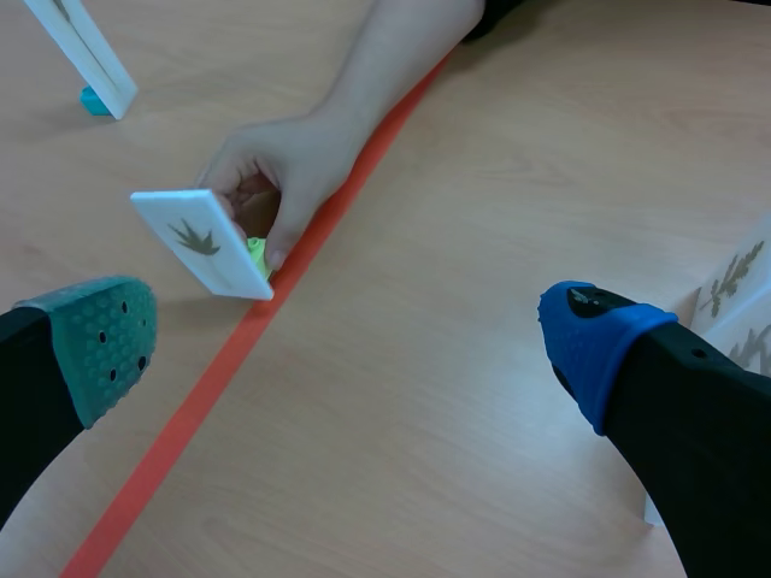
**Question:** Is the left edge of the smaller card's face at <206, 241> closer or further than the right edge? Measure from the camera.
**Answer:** Further

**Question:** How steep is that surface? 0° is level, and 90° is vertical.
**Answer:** 84 degrees

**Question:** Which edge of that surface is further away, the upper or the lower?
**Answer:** The lower edge

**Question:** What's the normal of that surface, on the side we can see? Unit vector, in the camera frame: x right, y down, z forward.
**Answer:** [-0.14, 0.81, -0.57]

